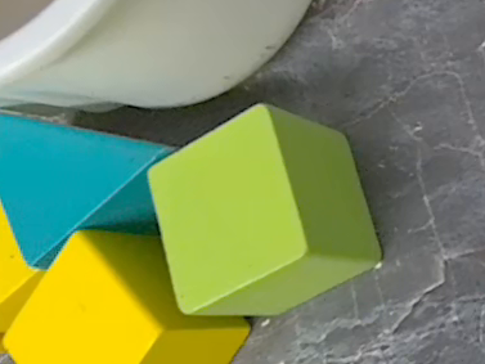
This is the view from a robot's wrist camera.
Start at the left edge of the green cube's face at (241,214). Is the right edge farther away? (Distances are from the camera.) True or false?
false
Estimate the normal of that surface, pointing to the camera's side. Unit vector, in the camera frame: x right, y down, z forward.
[-0.58, -0.13, -0.81]
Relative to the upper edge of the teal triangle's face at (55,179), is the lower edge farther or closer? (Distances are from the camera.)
closer
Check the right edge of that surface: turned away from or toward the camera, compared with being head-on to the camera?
toward
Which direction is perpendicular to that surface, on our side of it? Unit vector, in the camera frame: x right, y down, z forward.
[-0.59, -0.14, -0.80]
